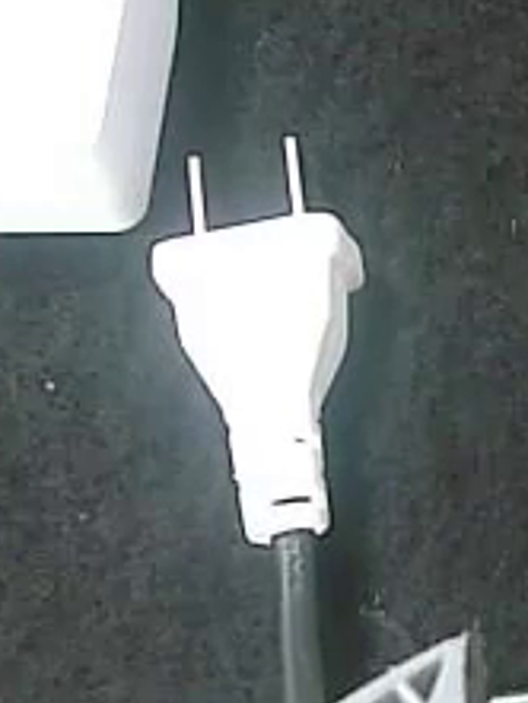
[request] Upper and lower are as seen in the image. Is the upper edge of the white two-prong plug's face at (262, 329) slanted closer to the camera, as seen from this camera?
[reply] No.
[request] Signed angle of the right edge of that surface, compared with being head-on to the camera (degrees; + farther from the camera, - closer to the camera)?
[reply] -10
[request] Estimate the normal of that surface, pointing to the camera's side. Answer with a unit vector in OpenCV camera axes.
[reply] (-0.17, -0.36, -0.92)
